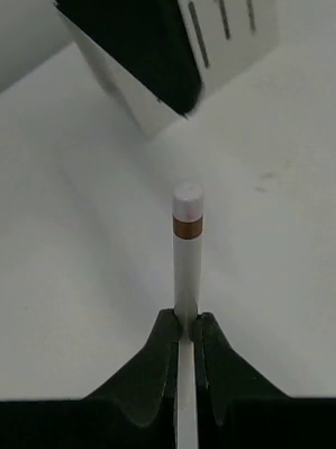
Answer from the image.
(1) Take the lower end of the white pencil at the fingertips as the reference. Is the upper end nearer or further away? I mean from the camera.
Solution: Nearer.
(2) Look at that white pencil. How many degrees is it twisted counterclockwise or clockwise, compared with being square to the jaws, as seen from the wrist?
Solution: 1° clockwise.
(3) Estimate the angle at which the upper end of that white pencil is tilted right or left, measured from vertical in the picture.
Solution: 0°.
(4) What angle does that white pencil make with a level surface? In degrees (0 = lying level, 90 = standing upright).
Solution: 69°.
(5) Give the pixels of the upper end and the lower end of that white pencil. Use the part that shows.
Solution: (187, 182) and (187, 330)
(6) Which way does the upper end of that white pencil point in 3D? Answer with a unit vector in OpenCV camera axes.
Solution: x=-0.03, y=-0.70, z=-0.71
